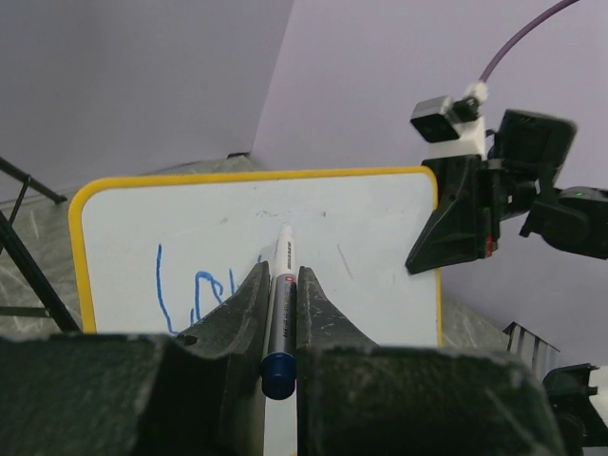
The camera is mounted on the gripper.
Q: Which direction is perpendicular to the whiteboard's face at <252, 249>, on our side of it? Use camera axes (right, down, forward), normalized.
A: x=0.57, y=0.02, z=-0.82
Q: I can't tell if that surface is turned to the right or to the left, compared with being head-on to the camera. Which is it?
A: To the right.
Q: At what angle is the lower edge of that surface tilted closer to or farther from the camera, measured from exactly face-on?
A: 5° farther from the camera.
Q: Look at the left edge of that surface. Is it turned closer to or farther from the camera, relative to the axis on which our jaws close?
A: Closer to the camera.
